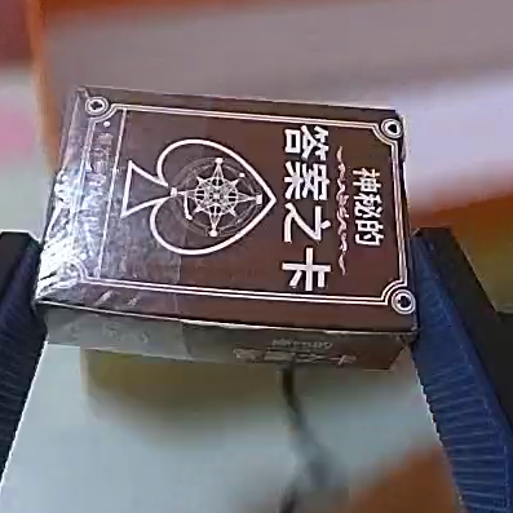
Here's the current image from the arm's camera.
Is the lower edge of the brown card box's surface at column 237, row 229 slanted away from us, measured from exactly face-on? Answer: no
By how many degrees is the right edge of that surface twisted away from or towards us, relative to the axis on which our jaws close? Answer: 4 degrees towards us
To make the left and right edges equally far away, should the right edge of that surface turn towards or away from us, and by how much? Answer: turn it 2 degrees away from us
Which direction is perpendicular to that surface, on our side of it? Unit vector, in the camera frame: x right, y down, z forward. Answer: (-0.02, -0.42, -0.91)
